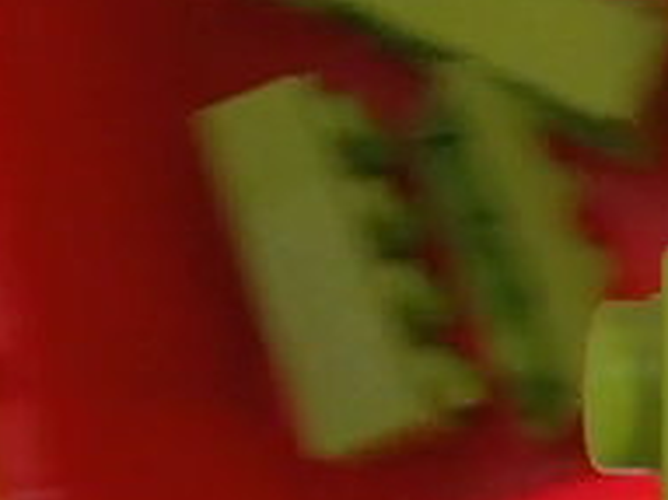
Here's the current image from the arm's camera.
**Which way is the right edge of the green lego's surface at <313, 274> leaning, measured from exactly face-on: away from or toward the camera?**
toward

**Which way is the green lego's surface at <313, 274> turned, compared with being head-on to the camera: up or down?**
up

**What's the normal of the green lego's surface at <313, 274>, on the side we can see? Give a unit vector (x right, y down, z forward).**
[-0.35, -0.19, -0.92]

